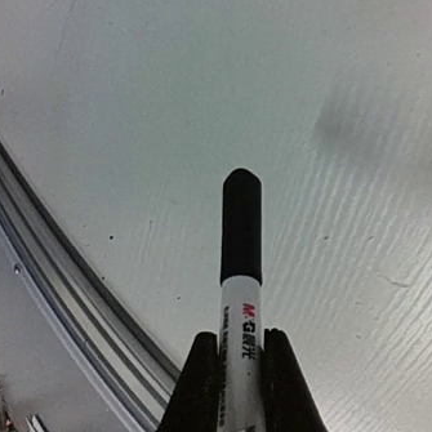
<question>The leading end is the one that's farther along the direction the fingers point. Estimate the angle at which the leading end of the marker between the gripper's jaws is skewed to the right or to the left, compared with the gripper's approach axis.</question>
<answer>right by 1°</answer>
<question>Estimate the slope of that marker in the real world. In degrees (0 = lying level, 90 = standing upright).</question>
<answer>45°</answer>
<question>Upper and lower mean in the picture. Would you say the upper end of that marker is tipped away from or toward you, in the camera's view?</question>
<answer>away</answer>
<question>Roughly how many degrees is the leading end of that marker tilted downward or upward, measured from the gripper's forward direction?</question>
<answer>up by 3°</answer>
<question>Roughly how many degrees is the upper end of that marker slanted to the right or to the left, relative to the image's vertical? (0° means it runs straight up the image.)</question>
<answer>right by 1°</answer>
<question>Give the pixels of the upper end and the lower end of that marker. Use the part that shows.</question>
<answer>(243, 169) and (239, 431)</answer>
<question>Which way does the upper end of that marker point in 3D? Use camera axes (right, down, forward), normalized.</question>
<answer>x=0.06, y=-0.65, z=0.76</answer>
